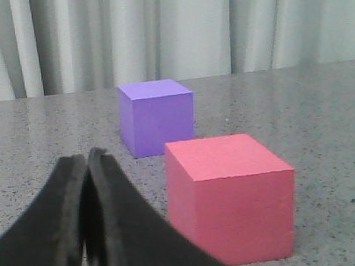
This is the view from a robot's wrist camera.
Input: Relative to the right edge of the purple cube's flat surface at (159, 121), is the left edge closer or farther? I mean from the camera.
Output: closer
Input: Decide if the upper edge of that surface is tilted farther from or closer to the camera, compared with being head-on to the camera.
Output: closer to the camera
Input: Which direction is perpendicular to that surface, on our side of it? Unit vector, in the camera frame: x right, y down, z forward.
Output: [0.34, 0.34, -0.88]
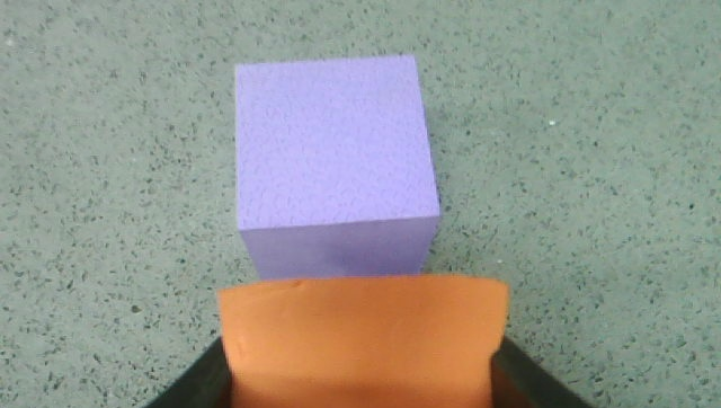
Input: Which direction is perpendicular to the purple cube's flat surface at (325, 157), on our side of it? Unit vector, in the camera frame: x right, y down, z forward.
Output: [0.00, -0.47, -0.88]
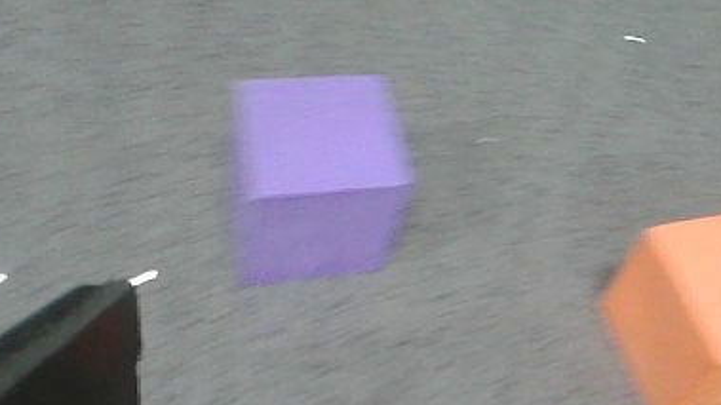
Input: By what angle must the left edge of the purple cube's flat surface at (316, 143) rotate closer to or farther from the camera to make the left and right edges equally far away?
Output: turn it farther from the camera by 7°
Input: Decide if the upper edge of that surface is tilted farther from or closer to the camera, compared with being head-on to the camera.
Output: farther from the camera
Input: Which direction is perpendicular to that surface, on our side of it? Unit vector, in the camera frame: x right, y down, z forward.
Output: [0.12, -0.62, -0.78]
